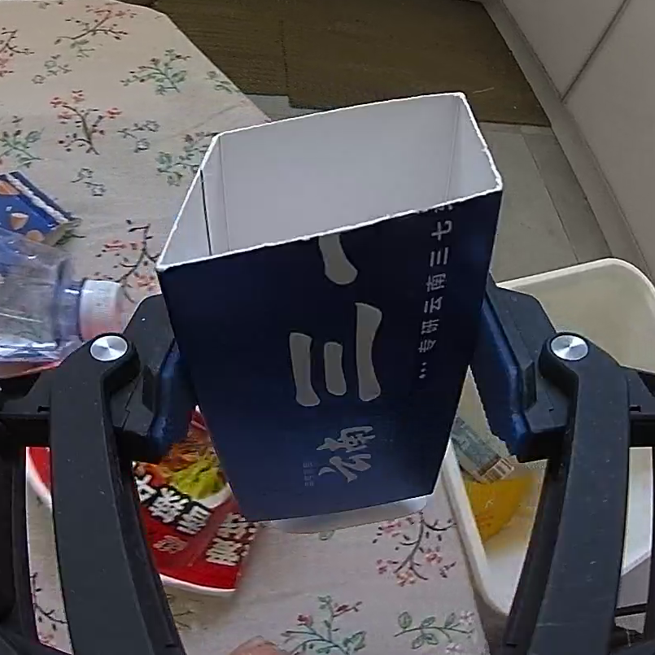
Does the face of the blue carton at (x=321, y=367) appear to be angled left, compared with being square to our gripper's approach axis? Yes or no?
No

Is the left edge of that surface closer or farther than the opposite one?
Closer

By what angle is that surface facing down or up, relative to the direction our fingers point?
5° down

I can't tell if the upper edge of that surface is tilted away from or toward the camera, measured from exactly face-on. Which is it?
Toward

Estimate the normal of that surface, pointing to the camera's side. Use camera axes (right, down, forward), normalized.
x=0.13, y=0.68, z=-0.72

